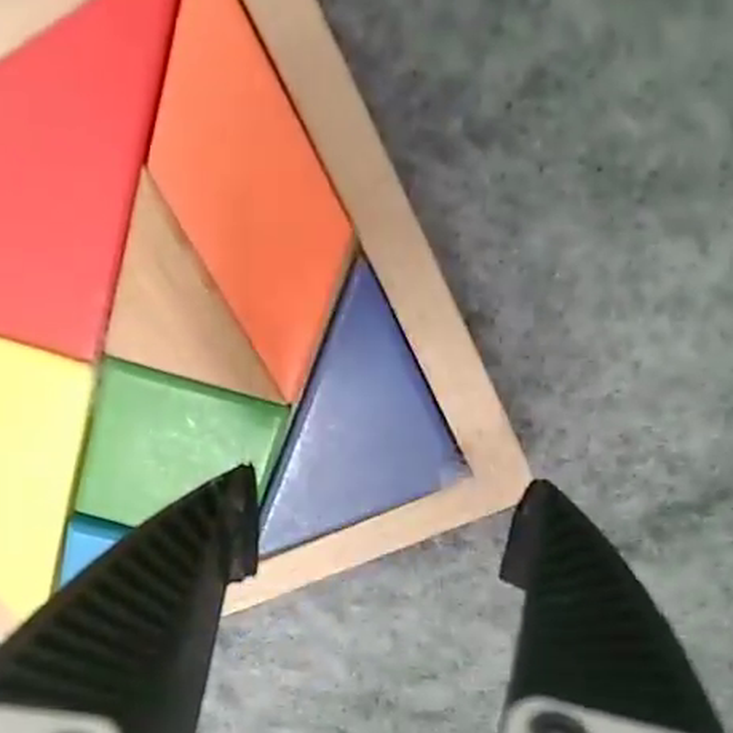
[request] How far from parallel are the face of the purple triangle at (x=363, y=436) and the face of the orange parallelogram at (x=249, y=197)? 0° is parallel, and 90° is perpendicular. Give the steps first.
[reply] Normal (right, down, forward): x=-0.03, y=0.43, z=-0.90
Other normal: x=0.03, y=0.43, z=-0.90
Result: 4°
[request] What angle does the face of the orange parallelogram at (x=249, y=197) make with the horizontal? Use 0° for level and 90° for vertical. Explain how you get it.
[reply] Normal (right, down, forward): x=0.03, y=0.43, z=-0.90
Up: x=-0.02, y=0.43, z=-0.90
Result: 3°
